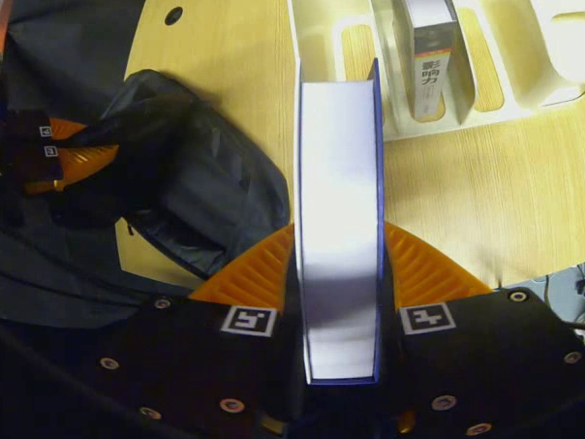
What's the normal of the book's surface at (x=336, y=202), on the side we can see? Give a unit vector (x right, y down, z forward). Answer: (-0.07, 0.12, -0.99)
